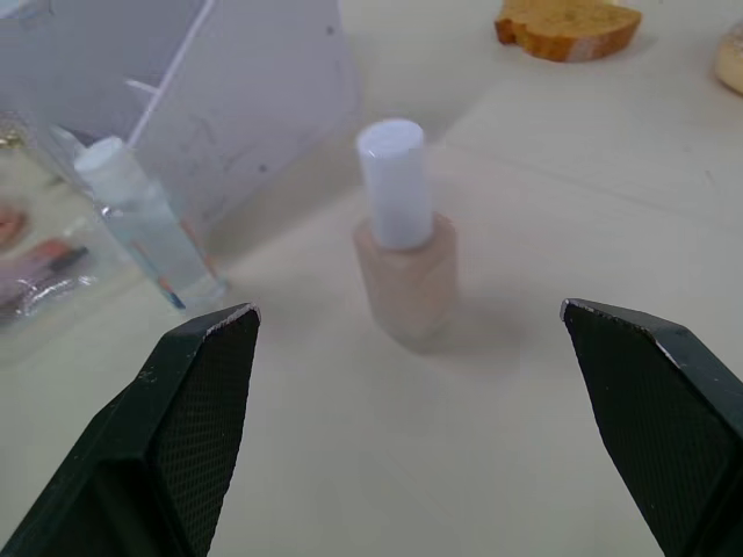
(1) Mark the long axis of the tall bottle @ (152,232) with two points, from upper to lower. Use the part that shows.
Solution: (93,144) and (205,311)
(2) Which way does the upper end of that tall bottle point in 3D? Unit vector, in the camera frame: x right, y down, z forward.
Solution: x=-0.14, y=-0.65, z=-0.75
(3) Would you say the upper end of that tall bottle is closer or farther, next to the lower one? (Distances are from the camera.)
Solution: closer
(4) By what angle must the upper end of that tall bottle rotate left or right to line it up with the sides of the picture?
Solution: turn it 34 deg right
